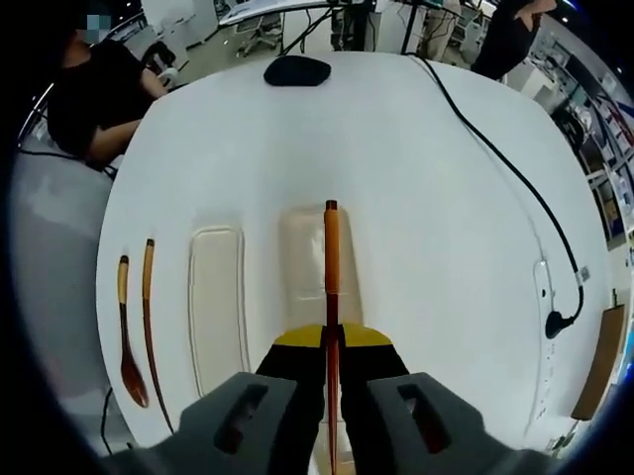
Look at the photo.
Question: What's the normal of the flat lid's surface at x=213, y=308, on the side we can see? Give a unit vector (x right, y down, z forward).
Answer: (-0.05, -0.31, -0.95)

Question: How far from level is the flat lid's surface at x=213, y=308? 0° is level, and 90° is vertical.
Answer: 0 deg

